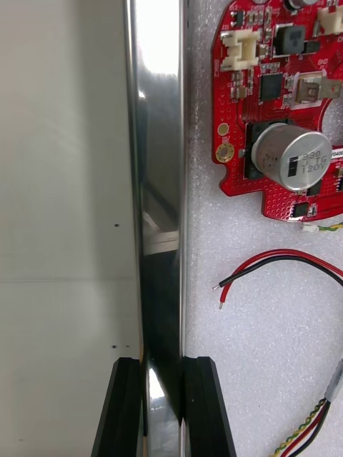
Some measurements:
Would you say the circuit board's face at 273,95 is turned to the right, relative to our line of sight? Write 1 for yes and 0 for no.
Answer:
1
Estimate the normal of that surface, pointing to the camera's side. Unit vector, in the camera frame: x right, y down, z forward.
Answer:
[0.17, 0.34, -0.92]
